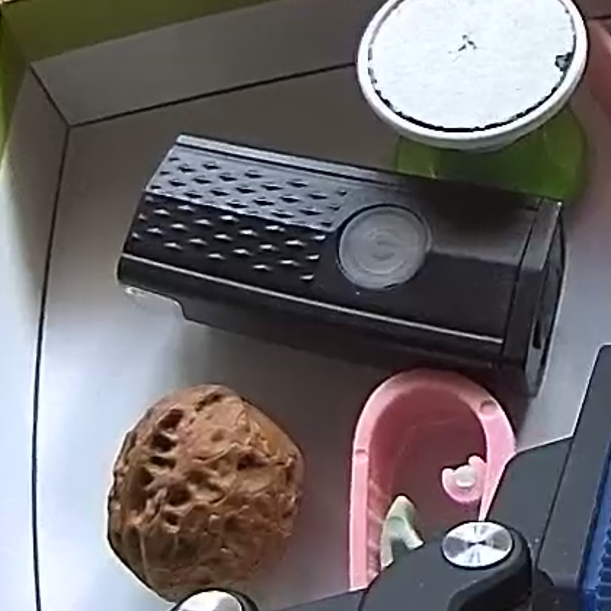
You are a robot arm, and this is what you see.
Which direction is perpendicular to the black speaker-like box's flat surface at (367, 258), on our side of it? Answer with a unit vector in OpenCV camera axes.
(-0.30, -0.43, -0.85)
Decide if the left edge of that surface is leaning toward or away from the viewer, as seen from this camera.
Away from the viewer
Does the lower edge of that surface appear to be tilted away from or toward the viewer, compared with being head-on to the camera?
Toward the viewer
